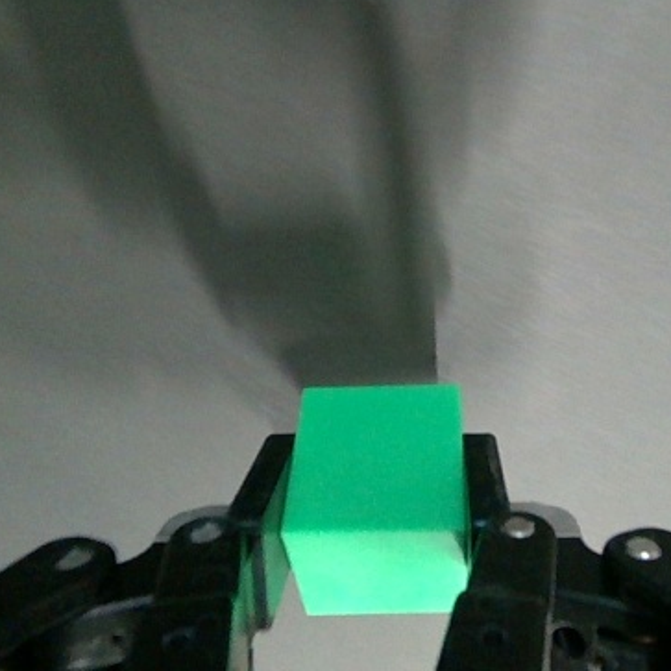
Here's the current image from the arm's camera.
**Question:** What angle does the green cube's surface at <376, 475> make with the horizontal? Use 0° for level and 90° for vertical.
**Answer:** 89°

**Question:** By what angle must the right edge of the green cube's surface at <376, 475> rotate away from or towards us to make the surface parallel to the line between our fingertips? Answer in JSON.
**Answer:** {"turn": "towards", "degrees": 1}

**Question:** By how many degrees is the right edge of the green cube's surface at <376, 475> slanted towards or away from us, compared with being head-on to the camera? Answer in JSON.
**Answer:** {"direction": "towards", "degrees": 3}

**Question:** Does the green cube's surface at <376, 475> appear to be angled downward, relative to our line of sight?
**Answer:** no

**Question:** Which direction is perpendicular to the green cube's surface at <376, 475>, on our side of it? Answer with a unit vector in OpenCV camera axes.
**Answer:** x=-0.08, y=-0.67, z=-0.74

